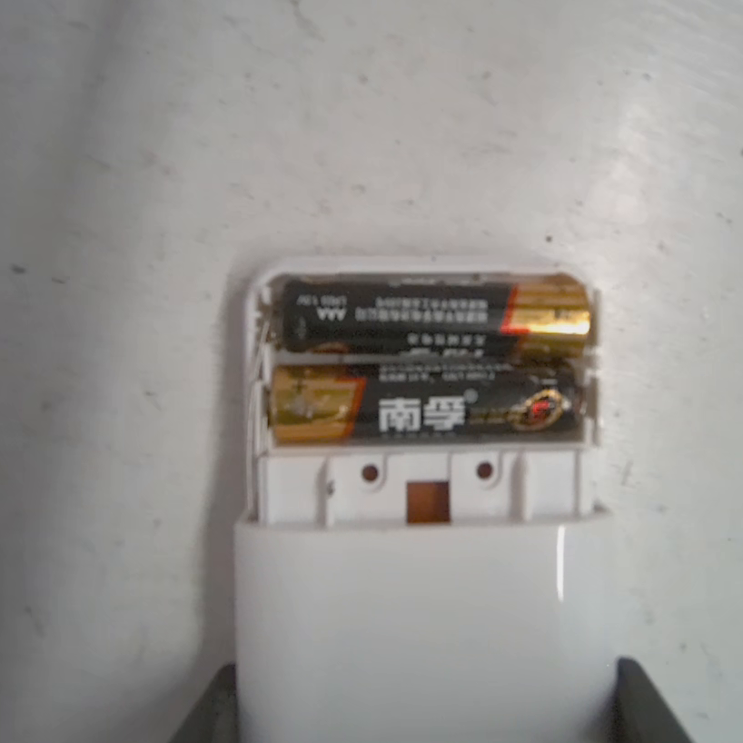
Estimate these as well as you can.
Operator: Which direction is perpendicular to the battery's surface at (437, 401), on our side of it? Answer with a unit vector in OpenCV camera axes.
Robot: [0.01, -0.08, -1.00]
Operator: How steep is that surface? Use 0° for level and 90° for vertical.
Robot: 8 degrees
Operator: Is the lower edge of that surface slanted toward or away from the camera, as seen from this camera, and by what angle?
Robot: Toward by 2 degrees
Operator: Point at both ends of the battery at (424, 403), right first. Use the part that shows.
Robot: (582, 399) and (269, 406)
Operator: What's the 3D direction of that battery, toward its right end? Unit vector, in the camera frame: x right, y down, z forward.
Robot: [1.00, -0.03, 0.01]
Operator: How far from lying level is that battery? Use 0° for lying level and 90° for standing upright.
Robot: 4 degrees
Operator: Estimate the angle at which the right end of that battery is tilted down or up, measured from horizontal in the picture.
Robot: Up by 1 degree
